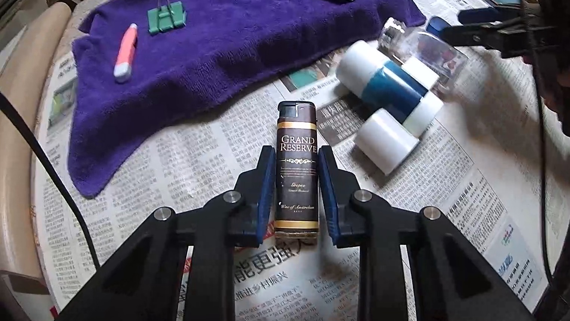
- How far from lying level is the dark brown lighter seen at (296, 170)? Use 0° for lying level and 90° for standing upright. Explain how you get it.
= Ends: upper (299, 101); lower (294, 237)
Axis, lower to upper (right, down, forward): x=0.05, y=-0.97, z=0.26
Up: x=0.00, y=-0.36, z=-0.93
Result: 6 deg
